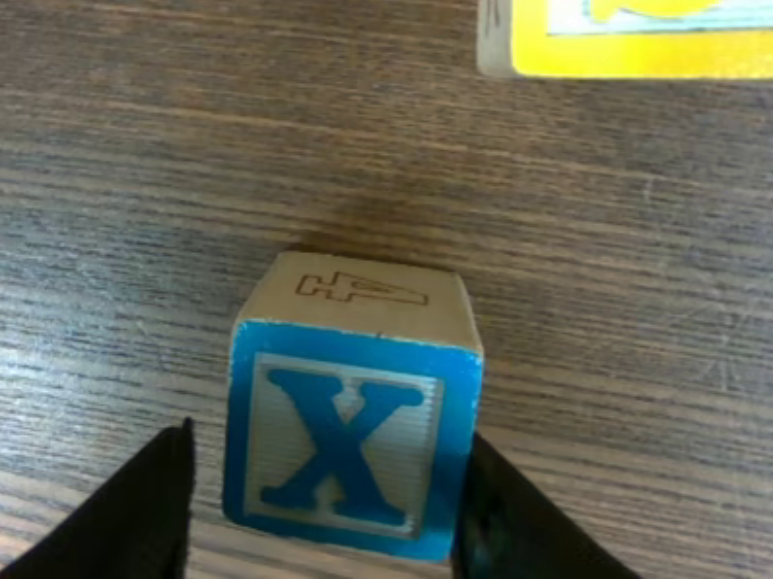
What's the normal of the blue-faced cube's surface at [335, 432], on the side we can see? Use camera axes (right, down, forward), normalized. [-0.03, 0.28, -0.96]
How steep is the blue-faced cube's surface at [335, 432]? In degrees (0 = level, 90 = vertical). 3°.
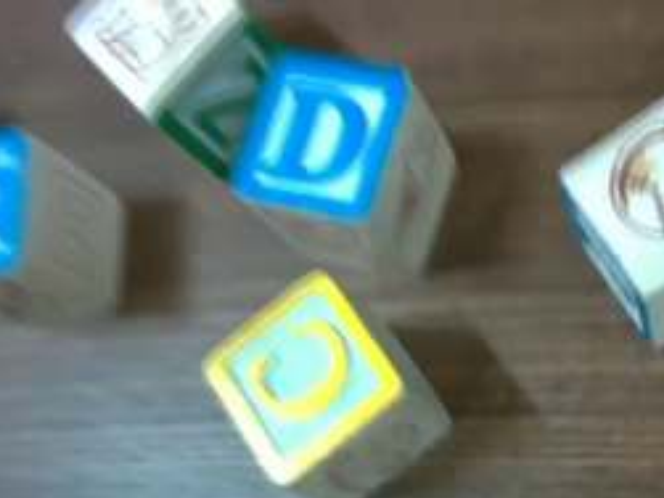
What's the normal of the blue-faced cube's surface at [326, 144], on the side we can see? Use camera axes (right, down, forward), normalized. [-0.42, -0.35, -0.84]
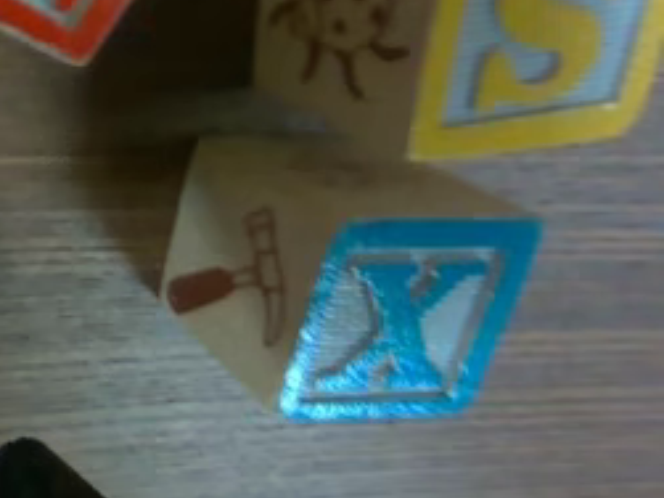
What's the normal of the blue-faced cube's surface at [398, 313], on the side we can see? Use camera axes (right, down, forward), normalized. [0.56, 0.44, -0.70]
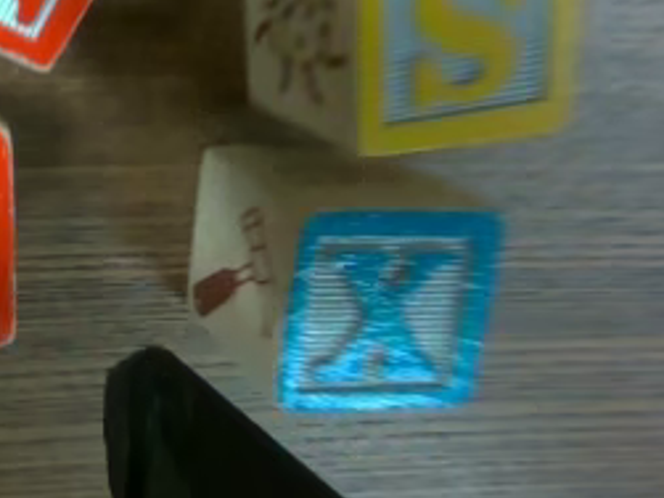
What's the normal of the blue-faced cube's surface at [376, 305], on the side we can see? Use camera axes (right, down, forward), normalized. [0.48, 0.37, -0.80]
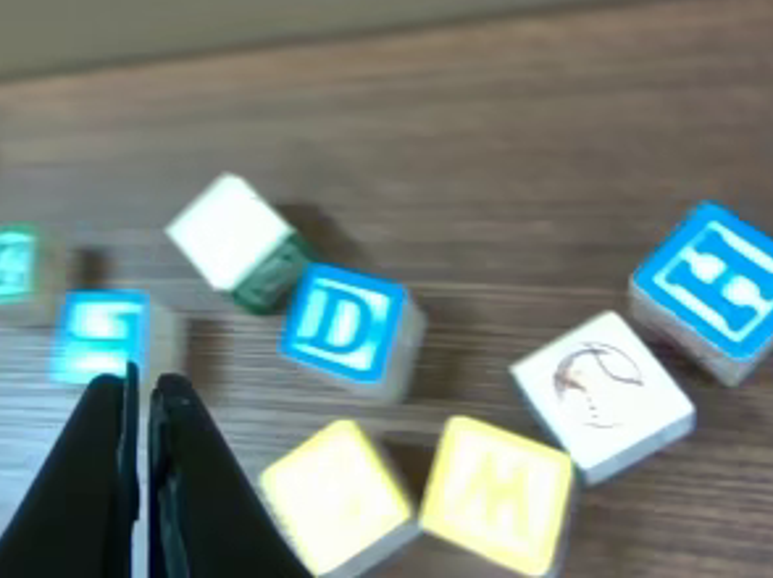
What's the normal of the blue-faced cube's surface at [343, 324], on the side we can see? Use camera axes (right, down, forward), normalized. [-0.24, -0.29, -0.92]
